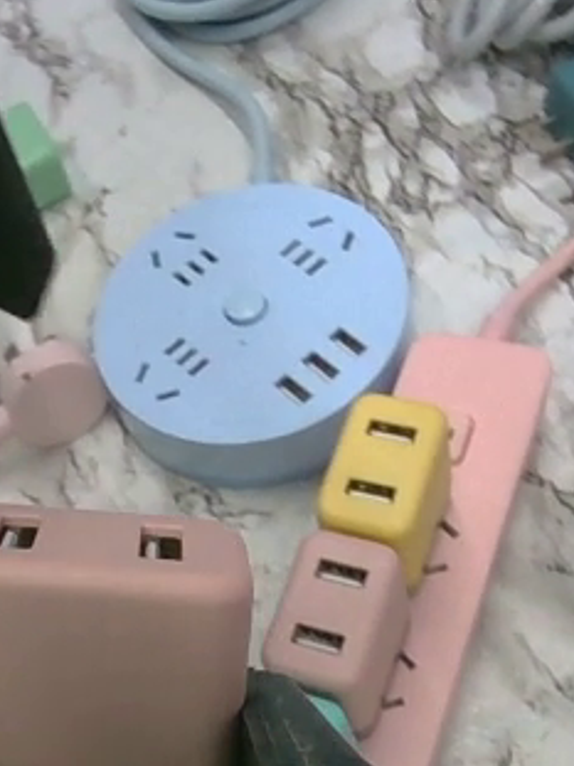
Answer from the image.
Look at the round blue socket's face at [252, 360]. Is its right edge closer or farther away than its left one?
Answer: Closer.
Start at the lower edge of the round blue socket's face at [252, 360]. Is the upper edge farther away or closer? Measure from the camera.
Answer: Farther away.
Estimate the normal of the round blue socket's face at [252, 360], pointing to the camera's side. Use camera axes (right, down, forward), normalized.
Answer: (-0.14, -0.55, -0.82)
